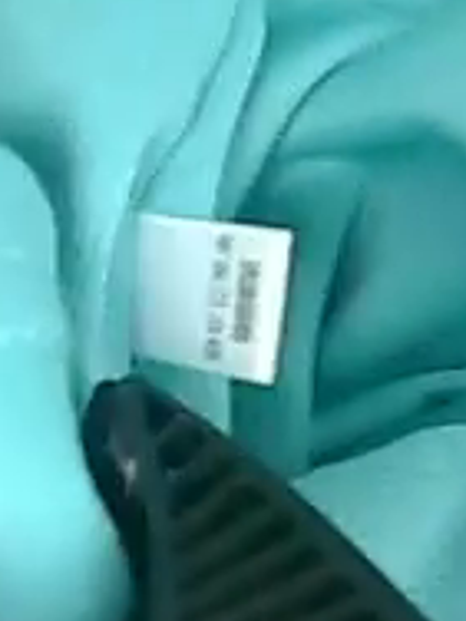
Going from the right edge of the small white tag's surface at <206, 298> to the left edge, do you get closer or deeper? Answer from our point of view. Closer
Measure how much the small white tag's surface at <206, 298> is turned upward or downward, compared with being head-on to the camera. 21° down
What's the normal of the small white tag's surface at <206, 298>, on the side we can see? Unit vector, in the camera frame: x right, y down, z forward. (0.19, 0.36, -0.91)
